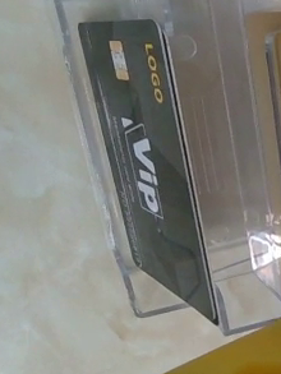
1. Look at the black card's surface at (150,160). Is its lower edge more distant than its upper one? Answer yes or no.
yes
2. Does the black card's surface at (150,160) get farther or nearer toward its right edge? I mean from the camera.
nearer
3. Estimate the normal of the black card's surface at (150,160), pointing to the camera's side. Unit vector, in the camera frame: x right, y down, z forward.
(-0.89, 0.30, -0.35)
